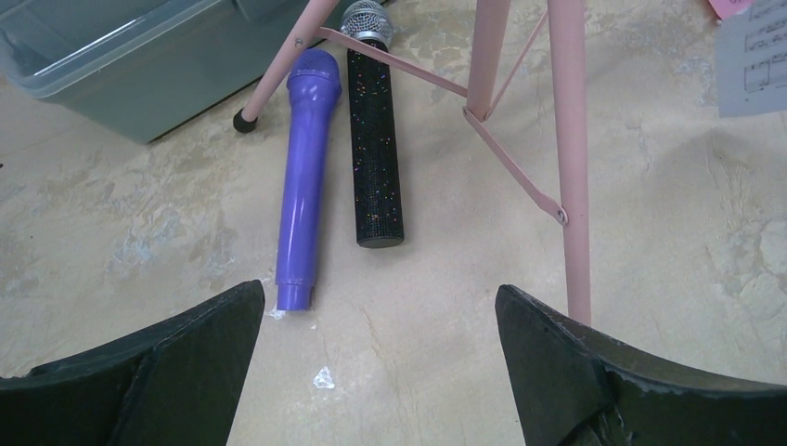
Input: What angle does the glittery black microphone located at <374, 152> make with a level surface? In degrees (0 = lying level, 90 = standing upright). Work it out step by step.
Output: Ends: upper <366, 48>; lower <381, 247>
Axis, lower to upper (right, down, forward): (-0.08, -0.96, 0.28)
Up: (-0.11, -0.29, -0.95)
Result: 1°
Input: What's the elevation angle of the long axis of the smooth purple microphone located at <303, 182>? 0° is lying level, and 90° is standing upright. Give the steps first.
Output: Ends: upper <315, 48>; lower <292, 311>
Axis, lower to upper (right, down, forward): (0.03, -0.98, 0.22)
Up: (-0.11, -0.29, -0.95)
Result: 4°
